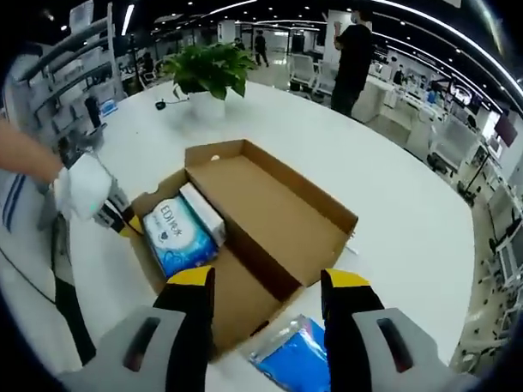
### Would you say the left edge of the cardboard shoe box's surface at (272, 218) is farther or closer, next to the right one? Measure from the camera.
closer

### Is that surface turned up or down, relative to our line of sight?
up

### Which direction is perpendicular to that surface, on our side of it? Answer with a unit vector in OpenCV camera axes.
[0.26, -0.76, -0.59]

